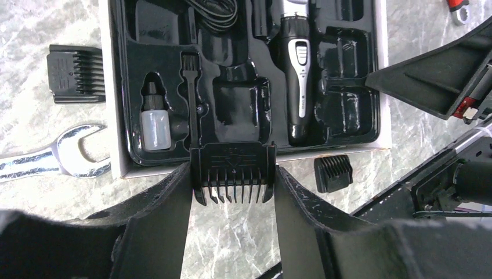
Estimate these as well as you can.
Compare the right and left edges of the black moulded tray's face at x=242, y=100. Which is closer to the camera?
The left edge.
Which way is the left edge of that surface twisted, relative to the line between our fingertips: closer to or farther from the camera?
Closer to the camera.
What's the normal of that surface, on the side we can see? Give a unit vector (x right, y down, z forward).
x=0.36, y=0.00, z=-0.93
